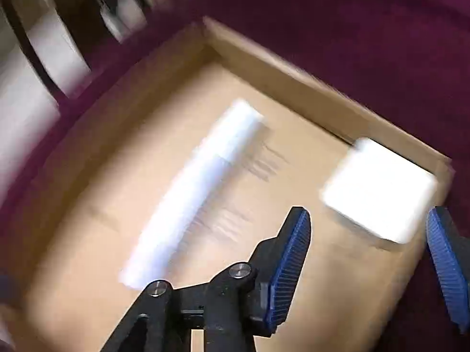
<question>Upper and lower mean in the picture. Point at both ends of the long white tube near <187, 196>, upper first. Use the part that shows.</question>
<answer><252, 107> and <132, 290></answer>
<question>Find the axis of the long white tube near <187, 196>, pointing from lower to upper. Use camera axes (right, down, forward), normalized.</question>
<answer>[0.56, -0.80, 0.21]</answer>
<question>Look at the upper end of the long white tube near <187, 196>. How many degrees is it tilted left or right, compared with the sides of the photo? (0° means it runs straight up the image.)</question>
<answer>Right by 33 degrees.</answer>
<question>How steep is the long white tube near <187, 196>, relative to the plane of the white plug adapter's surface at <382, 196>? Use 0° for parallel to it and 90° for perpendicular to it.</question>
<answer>2 degrees.</answer>
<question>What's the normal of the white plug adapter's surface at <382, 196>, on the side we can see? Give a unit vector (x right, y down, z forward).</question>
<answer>[-0.26, -0.38, -0.89]</answer>
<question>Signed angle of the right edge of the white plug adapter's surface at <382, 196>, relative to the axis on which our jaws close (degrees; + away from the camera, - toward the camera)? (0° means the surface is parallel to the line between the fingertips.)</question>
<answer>8</answer>
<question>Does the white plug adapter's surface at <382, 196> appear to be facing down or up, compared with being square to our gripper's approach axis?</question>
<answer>Up.</answer>
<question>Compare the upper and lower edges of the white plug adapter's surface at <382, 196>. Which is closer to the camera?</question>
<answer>The lower edge.</answer>
